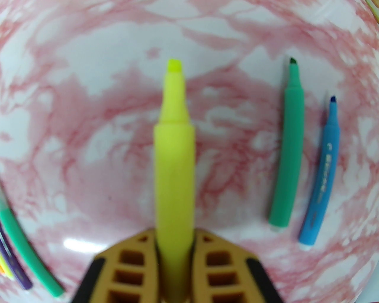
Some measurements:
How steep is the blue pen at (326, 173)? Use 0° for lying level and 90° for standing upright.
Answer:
1 degree
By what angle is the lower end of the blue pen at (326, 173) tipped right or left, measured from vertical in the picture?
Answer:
left by 11 degrees
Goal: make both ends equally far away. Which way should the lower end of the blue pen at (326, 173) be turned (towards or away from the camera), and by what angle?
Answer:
turn it away from the camera by 1 degree
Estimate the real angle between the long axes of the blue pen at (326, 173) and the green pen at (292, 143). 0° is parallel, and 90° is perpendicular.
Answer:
4 degrees
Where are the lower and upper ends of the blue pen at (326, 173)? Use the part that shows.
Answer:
(303, 248) and (332, 96)
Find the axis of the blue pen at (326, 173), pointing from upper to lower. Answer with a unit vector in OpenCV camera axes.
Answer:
[-0.20, 0.98, 0.00]
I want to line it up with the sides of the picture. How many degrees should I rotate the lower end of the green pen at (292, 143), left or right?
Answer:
turn it right by 5 degrees
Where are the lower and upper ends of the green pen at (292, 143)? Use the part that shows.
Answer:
(276, 227) and (292, 57)
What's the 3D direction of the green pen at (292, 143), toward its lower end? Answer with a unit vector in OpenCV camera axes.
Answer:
[-0.13, 0.99, 0.02]
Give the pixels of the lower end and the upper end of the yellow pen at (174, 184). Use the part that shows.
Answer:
(175, 302) and (174, 59)
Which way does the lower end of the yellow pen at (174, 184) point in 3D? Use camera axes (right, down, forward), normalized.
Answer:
[0.00, 1.00, -0.02]
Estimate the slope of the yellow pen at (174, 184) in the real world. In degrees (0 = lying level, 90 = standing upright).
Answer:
3 degrees
